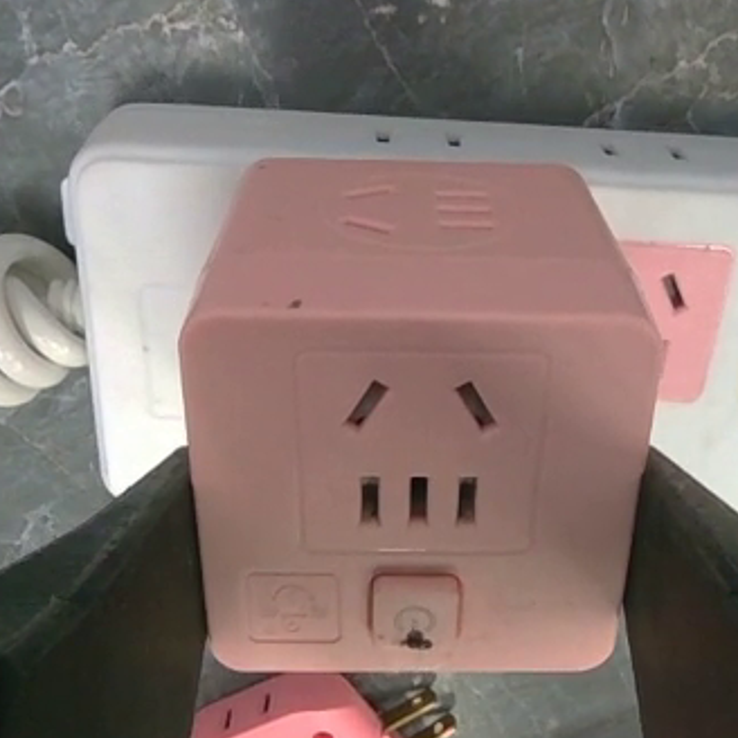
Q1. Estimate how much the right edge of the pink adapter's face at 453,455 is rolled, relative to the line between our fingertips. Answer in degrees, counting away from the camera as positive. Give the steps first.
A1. Normal (right, down, forward): (-0.01, 0.48, -0.88)
Line between the fingertips: (1.00, -0.01, -0.06)
Result: 2

